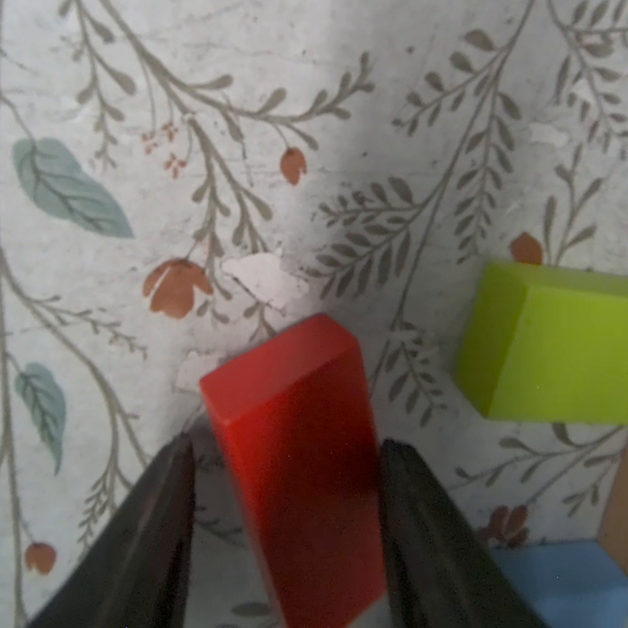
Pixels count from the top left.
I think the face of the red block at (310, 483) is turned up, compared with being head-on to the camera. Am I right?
no

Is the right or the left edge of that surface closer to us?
the left edge

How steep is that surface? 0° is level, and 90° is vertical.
11°

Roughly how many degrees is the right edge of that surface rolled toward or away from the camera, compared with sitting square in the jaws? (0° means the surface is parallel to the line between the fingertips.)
away from the camera by 21°

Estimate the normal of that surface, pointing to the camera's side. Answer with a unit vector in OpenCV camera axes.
(0.40, 0.35, -0.85)

